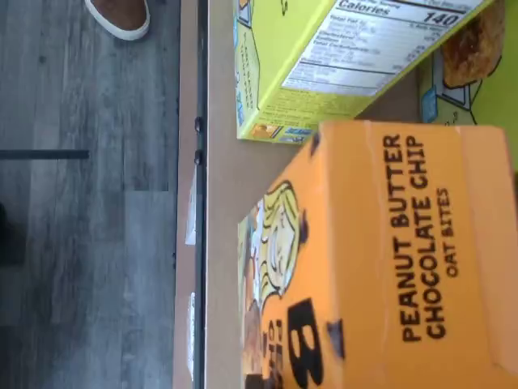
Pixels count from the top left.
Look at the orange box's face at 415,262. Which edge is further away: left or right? Right.
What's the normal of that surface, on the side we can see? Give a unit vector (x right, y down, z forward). (0.10, -0.24, -0.97)
